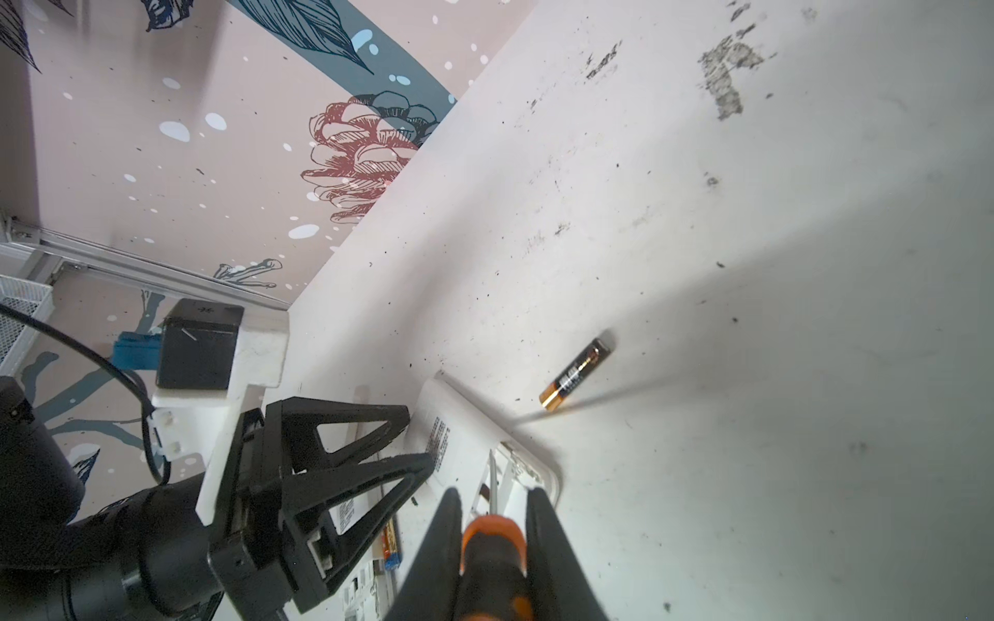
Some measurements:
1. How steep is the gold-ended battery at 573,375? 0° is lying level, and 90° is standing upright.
0°
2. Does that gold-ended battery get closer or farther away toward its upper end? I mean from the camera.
Closer
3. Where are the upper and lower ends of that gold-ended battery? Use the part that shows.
604,343 and 542,406
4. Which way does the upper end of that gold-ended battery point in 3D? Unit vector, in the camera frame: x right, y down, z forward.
[0.60, -0.71, -0.36]
